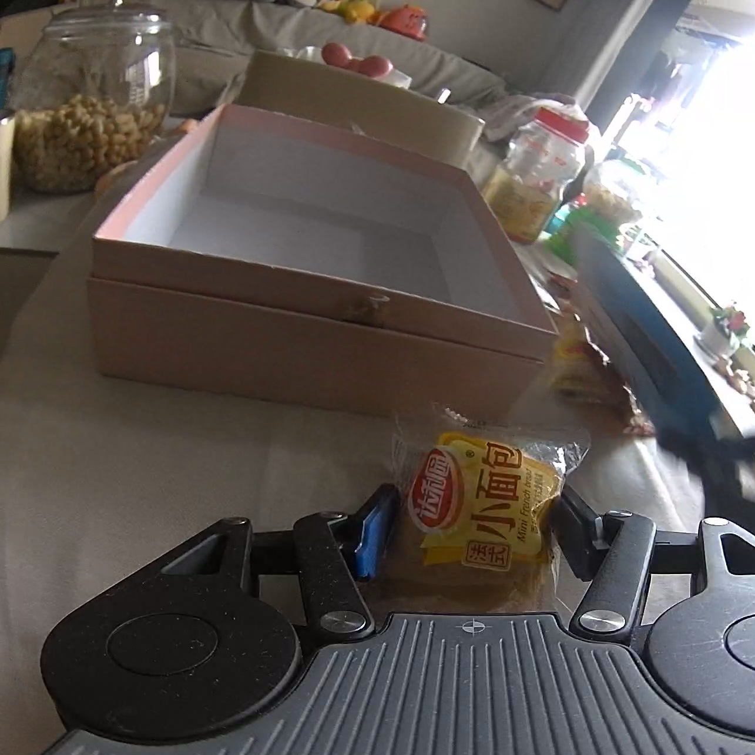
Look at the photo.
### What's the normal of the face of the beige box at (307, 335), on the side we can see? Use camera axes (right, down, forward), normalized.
(0.09, 0.68, -0.73)

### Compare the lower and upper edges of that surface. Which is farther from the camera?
Lower.

